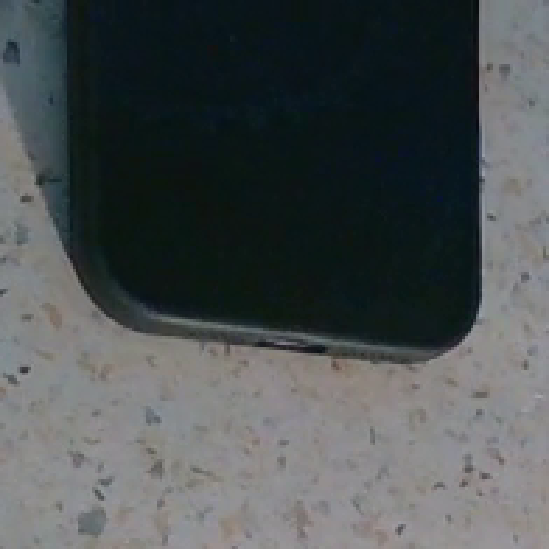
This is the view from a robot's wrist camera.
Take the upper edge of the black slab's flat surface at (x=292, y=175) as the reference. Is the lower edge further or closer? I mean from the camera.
closer
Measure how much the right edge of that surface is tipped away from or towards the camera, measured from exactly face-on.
away by 30 degrees
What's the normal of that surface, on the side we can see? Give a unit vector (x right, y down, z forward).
[0.45, -0.31, -0.84]
